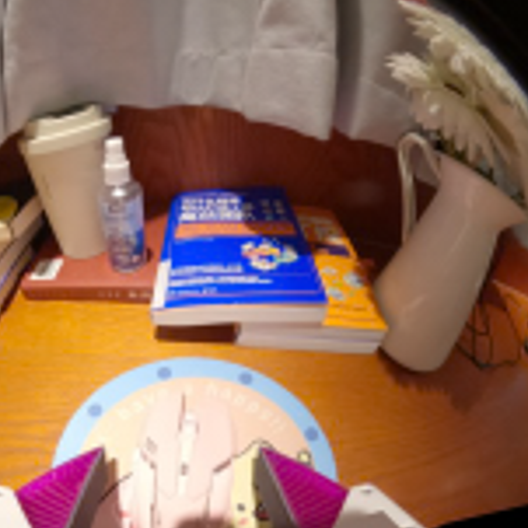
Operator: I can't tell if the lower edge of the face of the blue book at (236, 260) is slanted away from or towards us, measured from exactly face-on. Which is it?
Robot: Towards.
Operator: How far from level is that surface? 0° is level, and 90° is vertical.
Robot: 7 deg.
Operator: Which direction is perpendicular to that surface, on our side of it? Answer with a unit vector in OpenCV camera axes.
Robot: x=0.06, y=-0.78, z=-0.63
